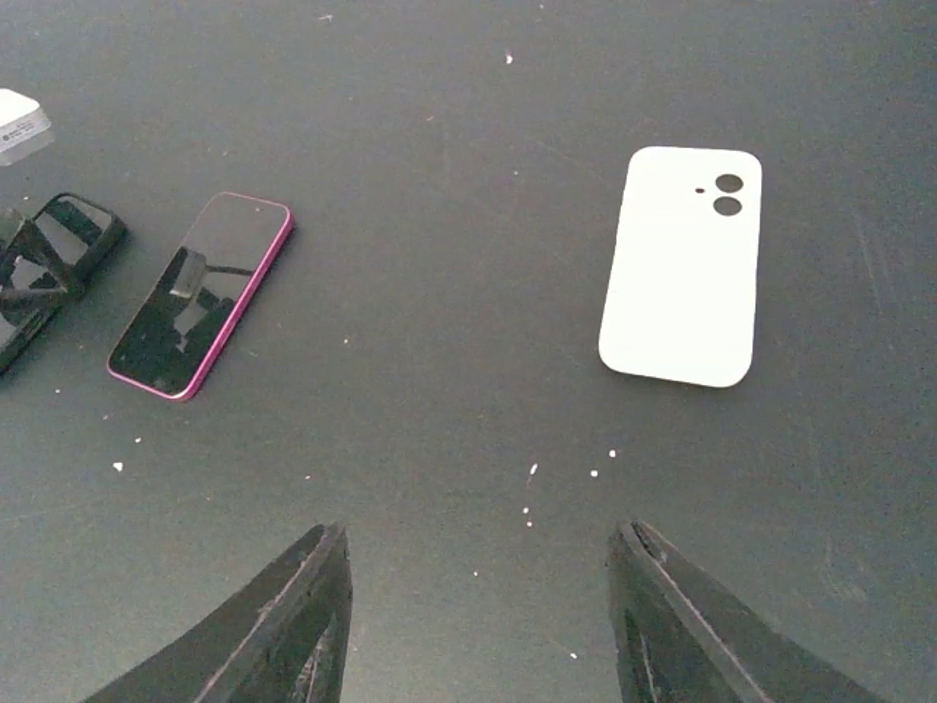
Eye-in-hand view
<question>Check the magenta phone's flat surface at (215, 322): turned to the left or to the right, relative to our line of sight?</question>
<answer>left</answer>
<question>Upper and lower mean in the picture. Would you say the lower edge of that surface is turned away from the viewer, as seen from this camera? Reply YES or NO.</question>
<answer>NO</answer>
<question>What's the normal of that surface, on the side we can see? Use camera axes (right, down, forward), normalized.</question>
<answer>(-0.16, -0.42, -0.89)</answer>
